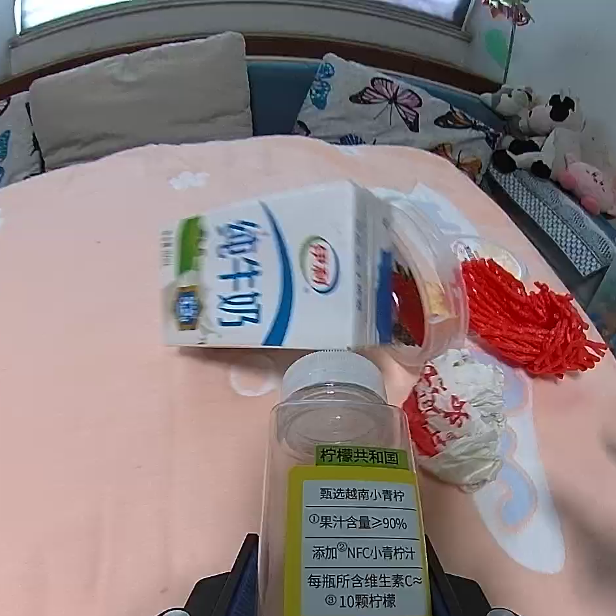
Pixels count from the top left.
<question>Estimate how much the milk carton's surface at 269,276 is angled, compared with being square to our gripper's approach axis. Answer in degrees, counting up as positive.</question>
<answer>-12</answer>
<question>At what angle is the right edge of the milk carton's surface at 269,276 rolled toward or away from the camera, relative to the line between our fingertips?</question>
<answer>toward by 24 degrees</answer>
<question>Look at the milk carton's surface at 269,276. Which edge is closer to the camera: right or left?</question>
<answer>right</answer>
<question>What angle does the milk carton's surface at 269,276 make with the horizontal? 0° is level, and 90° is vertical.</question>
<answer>65 degrees</answer>
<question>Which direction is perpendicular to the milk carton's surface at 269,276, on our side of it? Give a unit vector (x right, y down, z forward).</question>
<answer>[-0.46, 0.13, -0.88]</answer>
